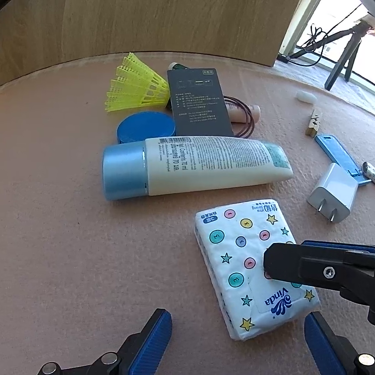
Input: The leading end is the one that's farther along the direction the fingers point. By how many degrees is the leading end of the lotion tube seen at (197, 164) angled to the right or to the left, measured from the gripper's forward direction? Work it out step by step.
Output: Ends: right (293, 164); left (102, 175)
Axis, left to right (right, down, forward): x=0.97, y=-0.08, z=0.22
Fingers: x=0.21, y=0.01, z=0.98
Result: Right by 65 degrees.
